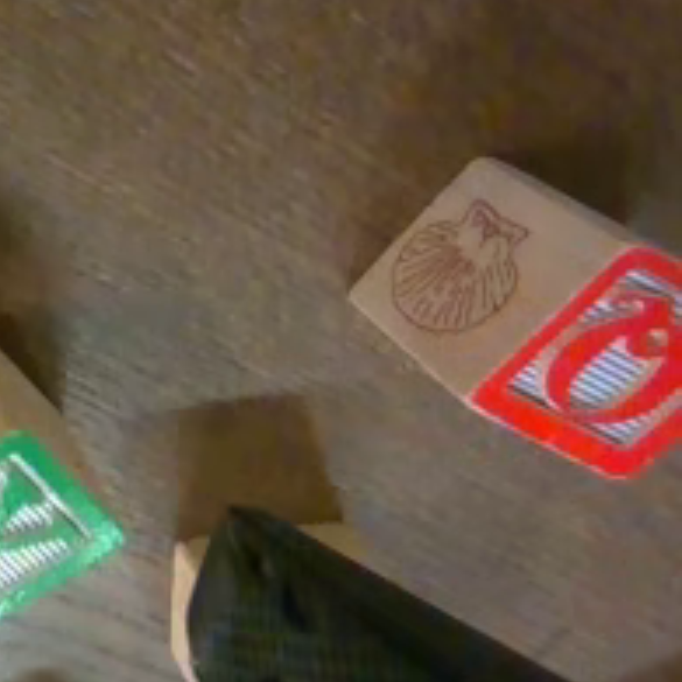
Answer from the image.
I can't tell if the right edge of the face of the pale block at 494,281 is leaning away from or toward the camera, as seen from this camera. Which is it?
toward

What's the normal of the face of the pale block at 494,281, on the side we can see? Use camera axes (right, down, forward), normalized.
x=-0.65, y=-0.37, z=-0.67

